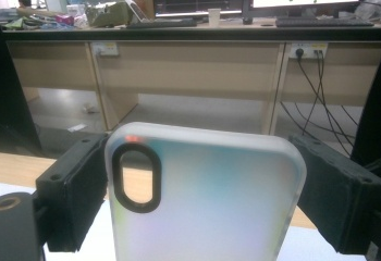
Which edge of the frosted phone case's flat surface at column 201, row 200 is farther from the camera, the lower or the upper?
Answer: The lower edge
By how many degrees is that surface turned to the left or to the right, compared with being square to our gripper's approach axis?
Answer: 6 deg to the left
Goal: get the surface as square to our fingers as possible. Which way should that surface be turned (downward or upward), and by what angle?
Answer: Turn it 4 deg upward
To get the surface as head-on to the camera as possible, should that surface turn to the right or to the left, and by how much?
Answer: 0 deg
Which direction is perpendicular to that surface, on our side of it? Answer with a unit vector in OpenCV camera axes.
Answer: x=-0.03, y=0.37, z=-0.93
